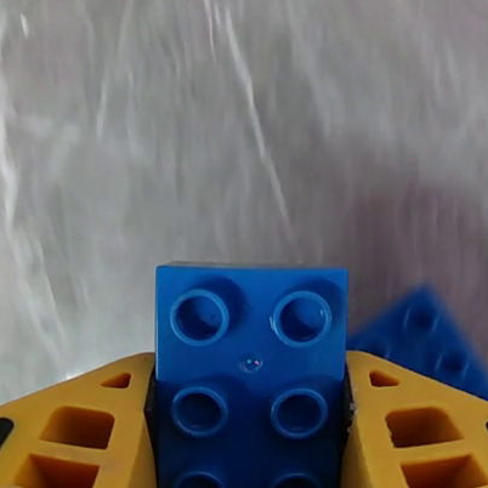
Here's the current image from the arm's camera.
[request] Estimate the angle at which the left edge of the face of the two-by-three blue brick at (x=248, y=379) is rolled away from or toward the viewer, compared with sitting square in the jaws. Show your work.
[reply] Normal (right, down, forward): (-0.02, -0.04, -1.00)
Line between the fingertips: (1.00, -0.01, -0.01)
Result: 1° away from the viewer.
